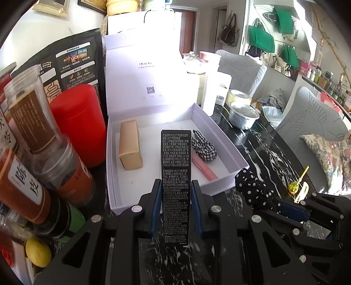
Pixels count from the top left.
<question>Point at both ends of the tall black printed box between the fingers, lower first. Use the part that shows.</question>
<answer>(177, 247) and (174, 129)</answer>
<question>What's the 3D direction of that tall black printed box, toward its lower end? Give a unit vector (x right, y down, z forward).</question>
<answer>(0.02, 0.99, -0.14)</answer>
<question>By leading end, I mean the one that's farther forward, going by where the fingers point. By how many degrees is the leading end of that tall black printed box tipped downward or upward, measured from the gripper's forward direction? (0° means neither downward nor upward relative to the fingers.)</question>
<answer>69 deg upward.</answer>
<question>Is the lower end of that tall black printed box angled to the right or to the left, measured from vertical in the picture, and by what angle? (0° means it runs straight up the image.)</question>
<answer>1 deg to the right.</answer>
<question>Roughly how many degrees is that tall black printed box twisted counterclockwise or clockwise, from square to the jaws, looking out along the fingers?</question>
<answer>1 deg counterclockwise.</answer>
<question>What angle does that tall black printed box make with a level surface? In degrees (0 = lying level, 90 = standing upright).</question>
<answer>38 deg.</answer>
